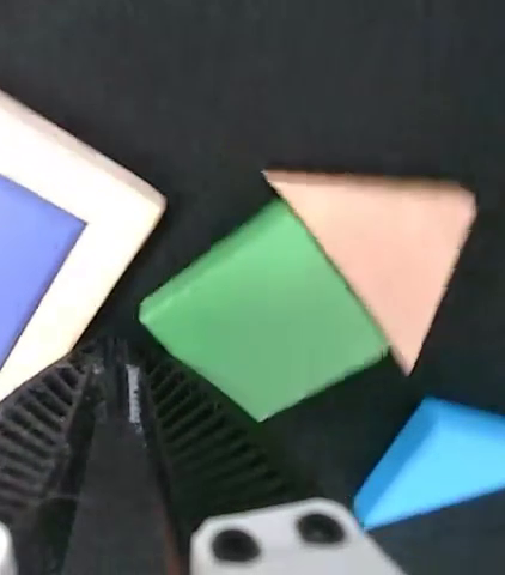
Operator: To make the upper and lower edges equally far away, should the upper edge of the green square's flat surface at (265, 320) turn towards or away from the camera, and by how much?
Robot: turn it 31° away from the camera
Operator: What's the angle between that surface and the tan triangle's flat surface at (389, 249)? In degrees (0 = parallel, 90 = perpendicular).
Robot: 2°
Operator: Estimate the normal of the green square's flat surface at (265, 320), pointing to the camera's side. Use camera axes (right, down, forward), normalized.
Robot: (0.11, 0.46, -0.88)
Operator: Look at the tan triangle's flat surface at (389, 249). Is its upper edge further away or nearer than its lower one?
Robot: nearer
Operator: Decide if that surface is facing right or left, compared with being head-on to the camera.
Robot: right
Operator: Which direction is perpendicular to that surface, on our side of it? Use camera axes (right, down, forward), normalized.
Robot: (0.12, 0.44, -0.89)
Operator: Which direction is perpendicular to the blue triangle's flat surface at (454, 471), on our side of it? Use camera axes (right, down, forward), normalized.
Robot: (0.16, 0.47, -0.87)
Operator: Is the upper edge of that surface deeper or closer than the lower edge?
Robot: closer
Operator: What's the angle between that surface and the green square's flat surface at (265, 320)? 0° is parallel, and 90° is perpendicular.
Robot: 3°
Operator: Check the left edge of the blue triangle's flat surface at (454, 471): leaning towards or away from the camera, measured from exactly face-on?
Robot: towards the camera
